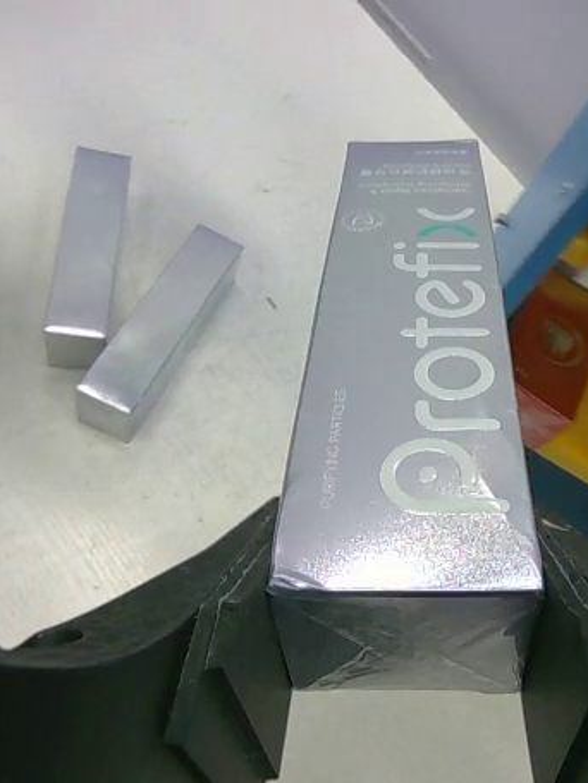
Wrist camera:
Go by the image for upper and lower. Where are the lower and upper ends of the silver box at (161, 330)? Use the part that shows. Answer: (95, 429) and (225, 235)
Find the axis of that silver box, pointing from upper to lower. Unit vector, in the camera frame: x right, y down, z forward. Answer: (-0.38, 0.77, -0.51)
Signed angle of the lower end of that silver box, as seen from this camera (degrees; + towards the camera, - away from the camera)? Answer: 31
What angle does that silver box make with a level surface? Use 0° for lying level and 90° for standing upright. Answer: 1°
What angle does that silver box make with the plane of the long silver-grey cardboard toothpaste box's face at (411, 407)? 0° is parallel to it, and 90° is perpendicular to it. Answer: 9°
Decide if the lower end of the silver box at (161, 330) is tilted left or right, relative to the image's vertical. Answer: left
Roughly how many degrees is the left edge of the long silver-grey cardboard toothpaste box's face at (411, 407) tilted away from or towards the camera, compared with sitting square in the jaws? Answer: away from the camera by 2°
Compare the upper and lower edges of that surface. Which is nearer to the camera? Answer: the lower edge
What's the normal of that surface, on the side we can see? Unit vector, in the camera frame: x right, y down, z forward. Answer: (-0.15, -0.72, -0.68)
